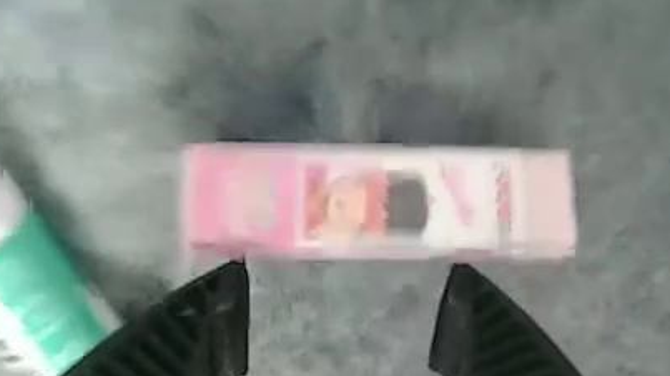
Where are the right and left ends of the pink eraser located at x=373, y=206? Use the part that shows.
x=574, y=207 and x=182, y=206
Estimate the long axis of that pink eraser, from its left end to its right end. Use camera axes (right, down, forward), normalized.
(0.99, 0.00, 0.13)
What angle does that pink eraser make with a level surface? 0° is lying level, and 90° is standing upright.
7°.
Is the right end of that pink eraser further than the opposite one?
Yes.
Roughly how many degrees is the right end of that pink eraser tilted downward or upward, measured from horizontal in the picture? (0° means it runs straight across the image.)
0°.
